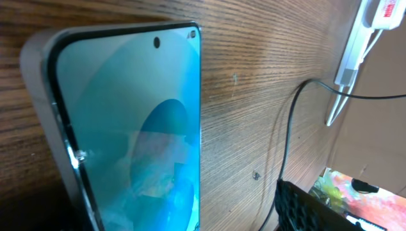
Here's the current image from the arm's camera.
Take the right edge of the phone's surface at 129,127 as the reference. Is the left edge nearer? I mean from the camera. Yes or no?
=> Yes
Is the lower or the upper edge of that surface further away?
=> The lower edge
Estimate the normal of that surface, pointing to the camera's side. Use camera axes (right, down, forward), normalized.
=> [0.82, 0.23, -0.52]
